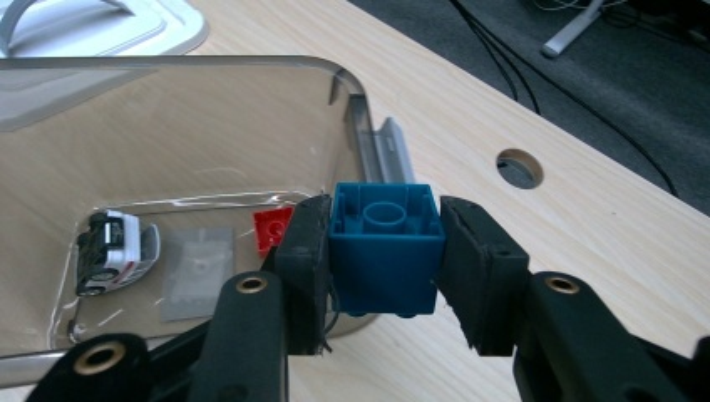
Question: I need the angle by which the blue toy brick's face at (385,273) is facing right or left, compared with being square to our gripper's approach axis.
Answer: 3° left

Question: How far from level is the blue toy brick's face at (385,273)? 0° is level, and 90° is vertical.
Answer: 54°

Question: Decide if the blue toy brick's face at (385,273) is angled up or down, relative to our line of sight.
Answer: Down

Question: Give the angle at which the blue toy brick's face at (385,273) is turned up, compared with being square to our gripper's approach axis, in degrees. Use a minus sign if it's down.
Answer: -6

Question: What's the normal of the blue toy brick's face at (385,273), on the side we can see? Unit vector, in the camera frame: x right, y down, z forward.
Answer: (-0.05, 0.40, -0.91)

